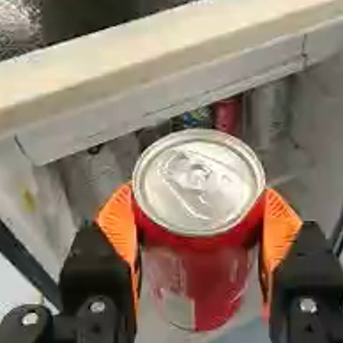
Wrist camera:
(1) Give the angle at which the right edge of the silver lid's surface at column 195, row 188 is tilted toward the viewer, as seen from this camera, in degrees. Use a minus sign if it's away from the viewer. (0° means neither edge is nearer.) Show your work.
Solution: Normal (right, down, forward): x=-0.05, y=-0.52, z=-0.85
Result: 0
